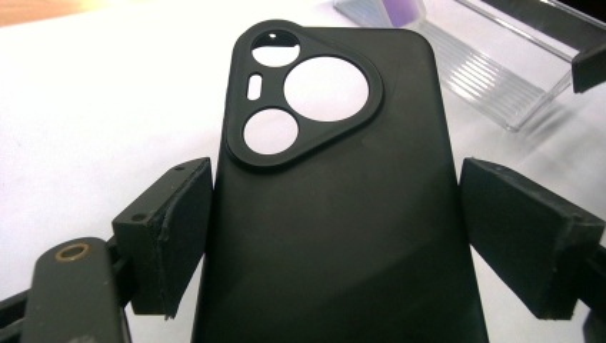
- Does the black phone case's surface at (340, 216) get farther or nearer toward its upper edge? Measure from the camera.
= farther
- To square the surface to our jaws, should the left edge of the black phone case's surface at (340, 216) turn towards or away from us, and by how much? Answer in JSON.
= {"turn": "none", "degrees": 0}
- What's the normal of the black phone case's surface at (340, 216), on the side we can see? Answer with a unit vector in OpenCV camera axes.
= x=0.00, y=-0.42, z=-0.91
